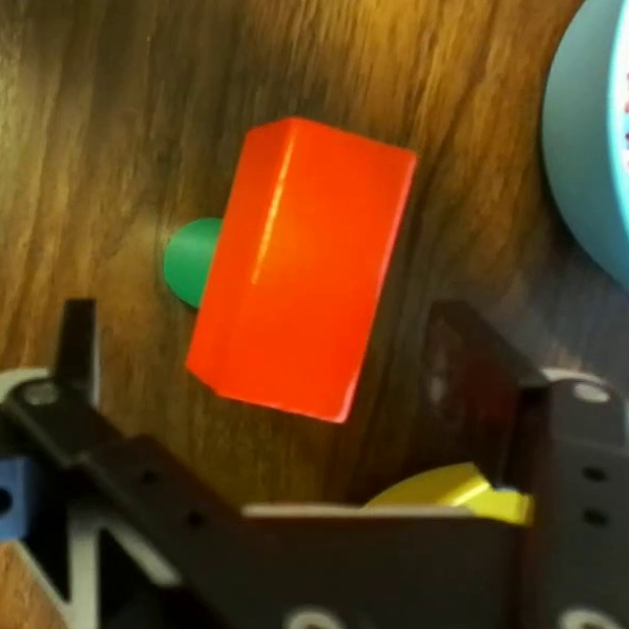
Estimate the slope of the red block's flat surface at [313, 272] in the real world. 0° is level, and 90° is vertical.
3 degrees
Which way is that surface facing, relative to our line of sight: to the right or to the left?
Right
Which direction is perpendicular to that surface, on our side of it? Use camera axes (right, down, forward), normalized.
x=0.35, y=0.17, z=-0.92
